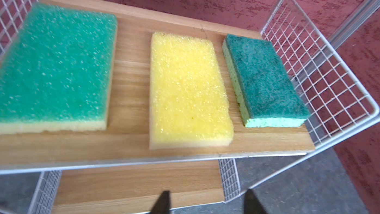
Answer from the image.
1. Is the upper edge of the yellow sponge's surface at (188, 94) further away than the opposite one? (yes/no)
yes
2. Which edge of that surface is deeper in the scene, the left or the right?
right
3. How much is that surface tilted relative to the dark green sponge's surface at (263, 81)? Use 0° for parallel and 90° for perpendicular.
2 degrees
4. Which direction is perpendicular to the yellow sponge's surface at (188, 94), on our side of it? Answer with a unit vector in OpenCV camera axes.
x=0.23, y=-0.55, z=-0.80
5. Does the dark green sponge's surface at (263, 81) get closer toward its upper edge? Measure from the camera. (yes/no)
no
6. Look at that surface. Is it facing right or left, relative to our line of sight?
right
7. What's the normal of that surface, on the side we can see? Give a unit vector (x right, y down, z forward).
x=0.19, y=-0.55, z=-0.81
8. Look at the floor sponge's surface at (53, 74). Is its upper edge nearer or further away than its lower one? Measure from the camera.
further away
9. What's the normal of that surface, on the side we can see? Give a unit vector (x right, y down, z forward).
x=0.25, y=-0.55, z=-0.80
